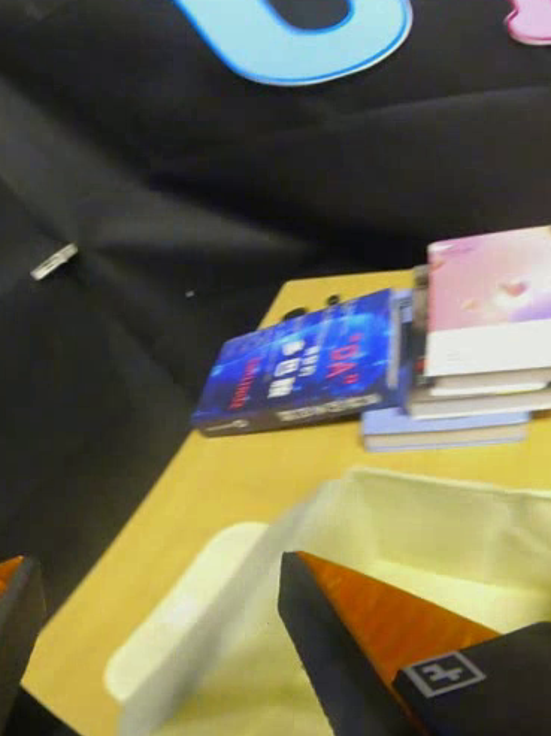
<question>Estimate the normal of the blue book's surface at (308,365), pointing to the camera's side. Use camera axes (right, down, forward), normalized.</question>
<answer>(-0.51, -0.66, -0.55)</answer>
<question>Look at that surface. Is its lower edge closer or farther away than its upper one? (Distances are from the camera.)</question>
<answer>Closer</answer>
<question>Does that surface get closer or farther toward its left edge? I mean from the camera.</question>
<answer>Farther</answer>
